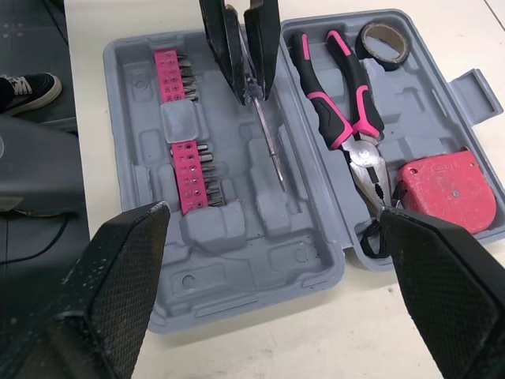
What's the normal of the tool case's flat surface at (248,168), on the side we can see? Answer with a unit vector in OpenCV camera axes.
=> (0.08, -0.37, -0.93)
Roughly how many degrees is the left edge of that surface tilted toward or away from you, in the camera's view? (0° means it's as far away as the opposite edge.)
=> 4° toward
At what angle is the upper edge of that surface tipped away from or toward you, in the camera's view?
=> 25° away
